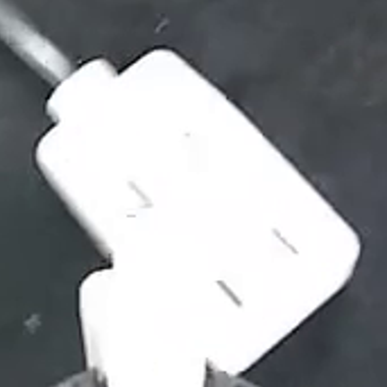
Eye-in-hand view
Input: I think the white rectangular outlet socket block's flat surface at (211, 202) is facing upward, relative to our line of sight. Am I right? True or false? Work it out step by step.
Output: Normal (right, down, forward): x=-0.03, y=-0.22, z=-0.98
Result: true
